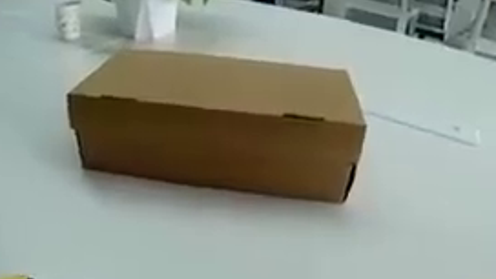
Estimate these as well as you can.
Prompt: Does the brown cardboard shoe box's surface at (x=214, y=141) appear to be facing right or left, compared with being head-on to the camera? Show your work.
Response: Normal (right, down, forward): (-0.11, 0.52, -0.84)
Result: left

